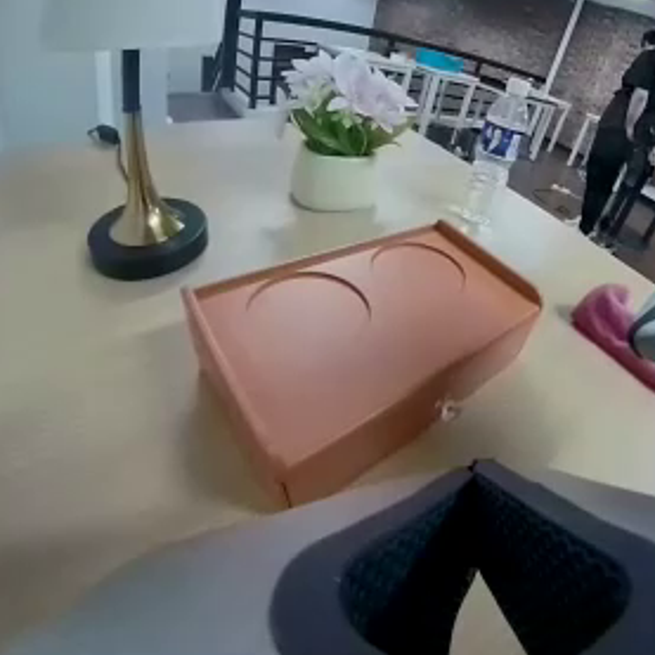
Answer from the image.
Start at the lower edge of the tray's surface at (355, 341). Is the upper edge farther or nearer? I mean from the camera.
Farther
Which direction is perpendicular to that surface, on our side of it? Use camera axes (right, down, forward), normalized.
x=0.04, y=-0.70, z=-0.71
